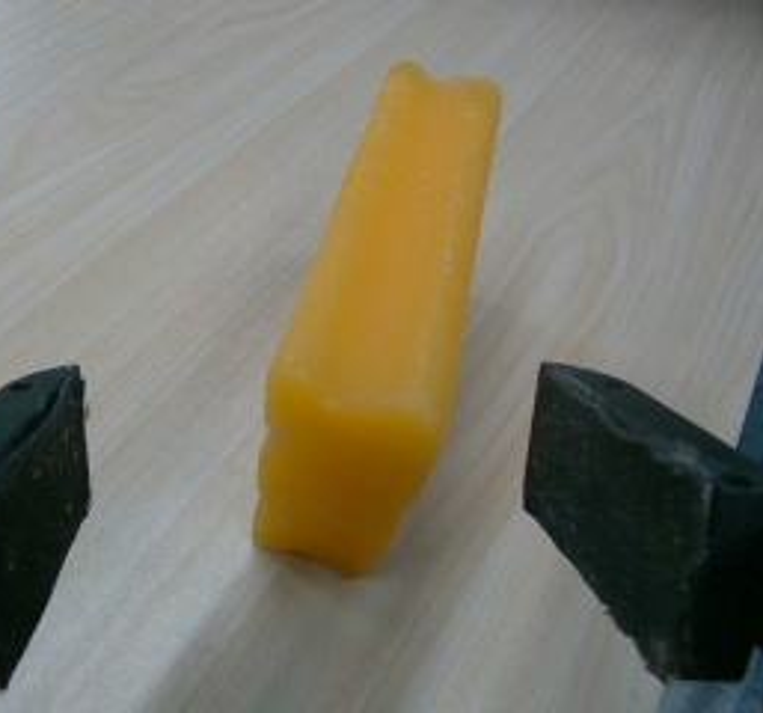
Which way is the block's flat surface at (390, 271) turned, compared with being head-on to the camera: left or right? Right.
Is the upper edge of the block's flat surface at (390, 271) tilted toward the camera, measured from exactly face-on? No.
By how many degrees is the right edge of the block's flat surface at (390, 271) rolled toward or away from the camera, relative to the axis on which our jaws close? Away from the camera by 1 degree.
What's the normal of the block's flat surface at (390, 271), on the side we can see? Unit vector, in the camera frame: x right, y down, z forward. (0.17, -0.62, -0.76)
